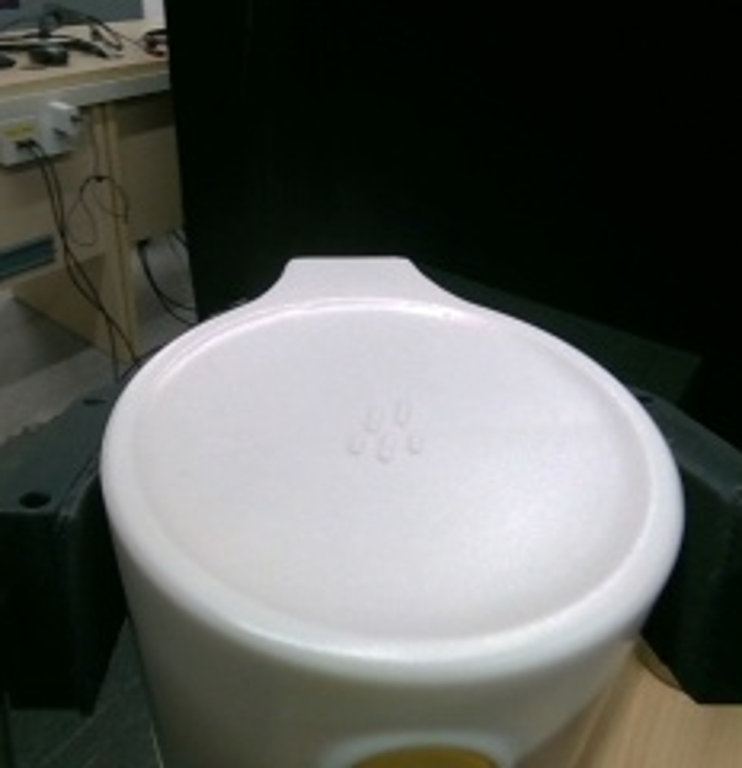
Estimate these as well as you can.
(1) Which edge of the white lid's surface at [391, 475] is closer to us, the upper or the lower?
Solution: lower
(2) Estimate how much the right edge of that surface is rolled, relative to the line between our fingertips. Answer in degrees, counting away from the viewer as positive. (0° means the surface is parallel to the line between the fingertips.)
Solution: 1
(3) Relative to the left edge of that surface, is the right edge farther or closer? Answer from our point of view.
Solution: farther
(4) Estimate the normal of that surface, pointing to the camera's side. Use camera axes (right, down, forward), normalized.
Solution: x=0.10, y=-0.77, z=-0.63
